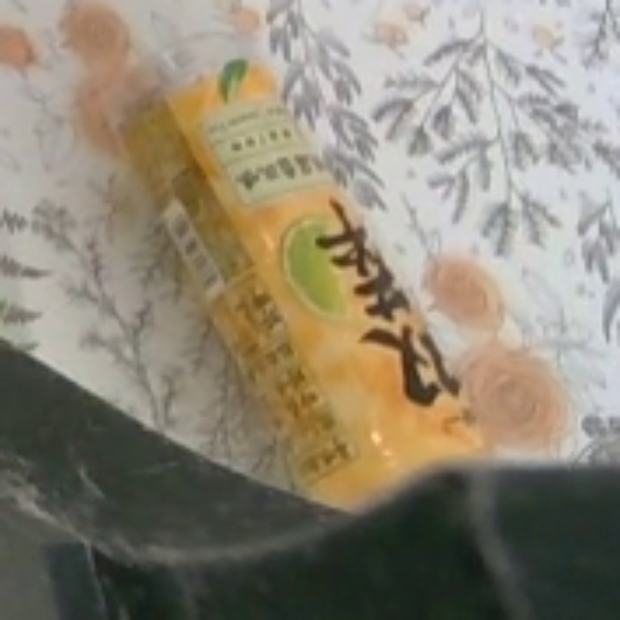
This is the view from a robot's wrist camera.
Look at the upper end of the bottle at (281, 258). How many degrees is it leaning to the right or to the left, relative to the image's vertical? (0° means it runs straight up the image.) 29° left.
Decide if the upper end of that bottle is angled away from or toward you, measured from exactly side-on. Away.
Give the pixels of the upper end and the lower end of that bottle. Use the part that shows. (166, 54) and (406, 484)
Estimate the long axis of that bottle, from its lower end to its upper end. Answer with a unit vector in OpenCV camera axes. [-0.43, -0.88, 0.19]
